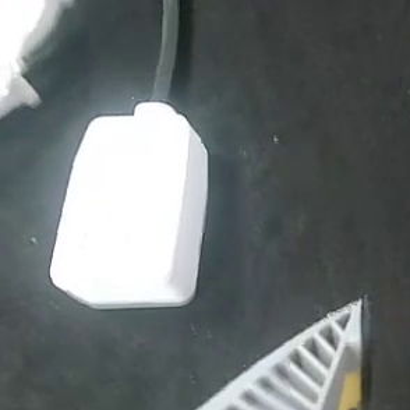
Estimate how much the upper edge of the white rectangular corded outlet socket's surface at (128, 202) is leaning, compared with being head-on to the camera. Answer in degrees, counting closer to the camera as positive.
-23
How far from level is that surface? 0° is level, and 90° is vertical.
5°
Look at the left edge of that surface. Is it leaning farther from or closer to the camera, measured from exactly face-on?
farther
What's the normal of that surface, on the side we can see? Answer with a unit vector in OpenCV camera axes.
x=-0.22, y=-0.38, z=-0.90
